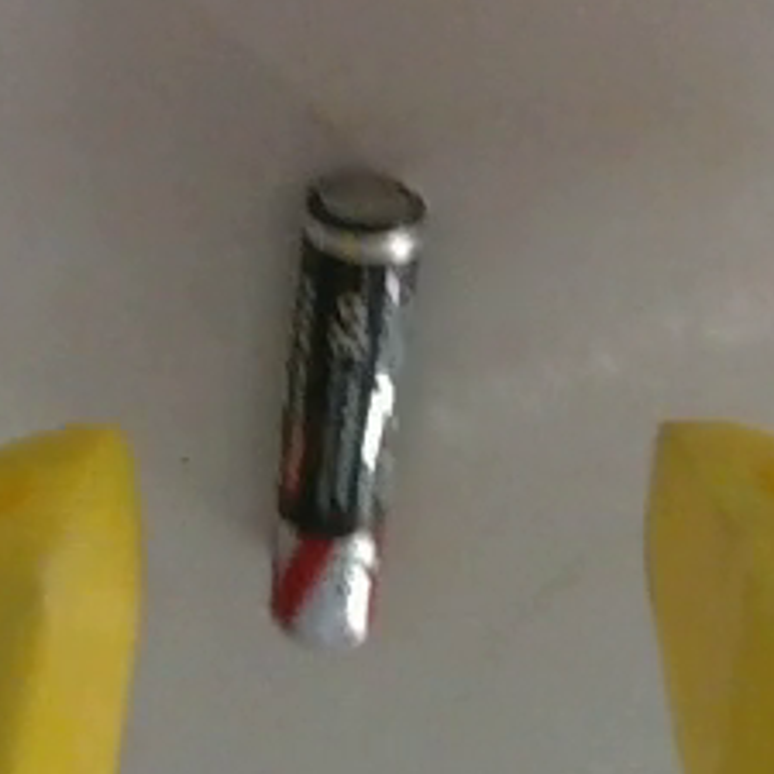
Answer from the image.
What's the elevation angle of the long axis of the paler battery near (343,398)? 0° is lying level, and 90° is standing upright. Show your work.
Ends: upper (356,171); lower (328,646)
Axis, lower to upper (right, down, forward): [0.06, -0.84, -0.54]
Up: [-0.02, 0.54, -0.84]
Result: 0°
